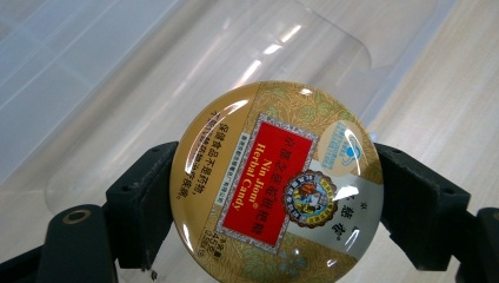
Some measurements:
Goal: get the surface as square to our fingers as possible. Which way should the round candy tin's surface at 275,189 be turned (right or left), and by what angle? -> 0 degrees
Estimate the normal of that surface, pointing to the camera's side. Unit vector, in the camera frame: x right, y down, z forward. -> x=-0.01, y=-0.08, z=-1.00
